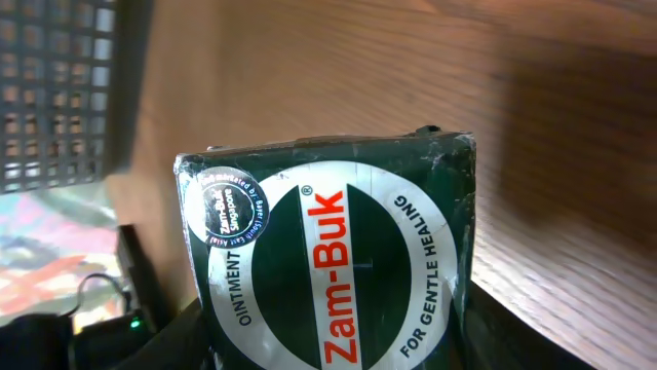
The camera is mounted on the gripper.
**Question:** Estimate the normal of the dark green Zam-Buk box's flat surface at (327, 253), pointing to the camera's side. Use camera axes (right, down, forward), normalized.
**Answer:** (0.02, 0.22, -0.98)

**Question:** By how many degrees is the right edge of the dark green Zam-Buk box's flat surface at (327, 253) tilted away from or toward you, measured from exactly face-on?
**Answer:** 1 deg away

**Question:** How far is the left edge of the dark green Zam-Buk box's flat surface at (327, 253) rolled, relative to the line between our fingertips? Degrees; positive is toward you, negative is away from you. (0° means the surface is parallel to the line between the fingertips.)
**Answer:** 1

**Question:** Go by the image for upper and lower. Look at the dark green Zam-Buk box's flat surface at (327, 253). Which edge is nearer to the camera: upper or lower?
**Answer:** upper

